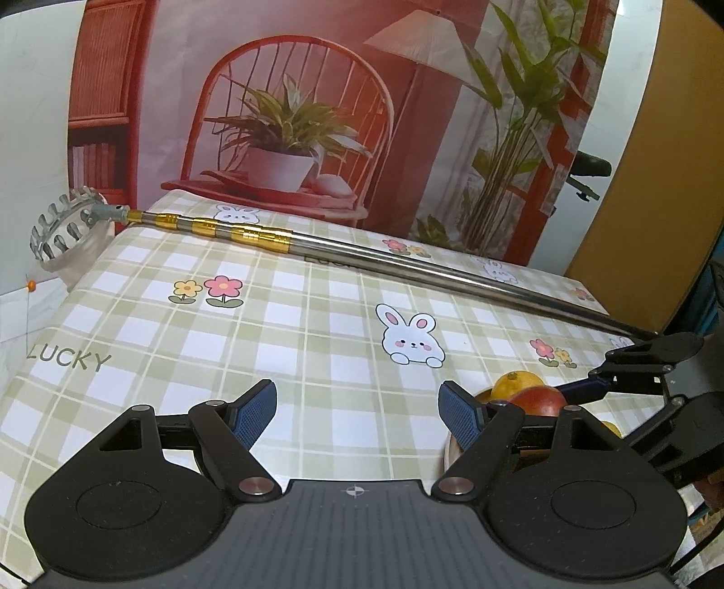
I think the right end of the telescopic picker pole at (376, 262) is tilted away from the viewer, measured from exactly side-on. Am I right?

Yes.

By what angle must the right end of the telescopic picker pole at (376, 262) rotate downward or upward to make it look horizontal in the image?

Turn it 13° up.

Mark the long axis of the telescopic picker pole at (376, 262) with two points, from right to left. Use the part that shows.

(655, 339) and (89, 209)

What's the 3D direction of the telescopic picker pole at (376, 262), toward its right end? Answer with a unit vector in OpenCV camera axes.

x=0.97, y=0.20, z=0.16

